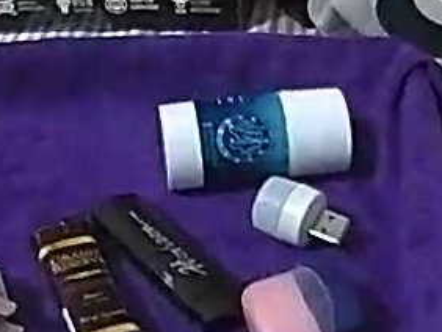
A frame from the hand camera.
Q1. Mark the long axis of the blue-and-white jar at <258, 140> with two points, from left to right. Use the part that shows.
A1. <160, 150> and <355, 132>

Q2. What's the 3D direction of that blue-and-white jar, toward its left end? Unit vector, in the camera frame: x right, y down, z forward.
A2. x=-0.99, y=0.11, z=-0.10

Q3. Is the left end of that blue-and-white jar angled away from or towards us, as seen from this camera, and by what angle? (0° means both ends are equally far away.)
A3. 8 deg towards

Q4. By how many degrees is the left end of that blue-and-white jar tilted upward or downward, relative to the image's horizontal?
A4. 5 deg down

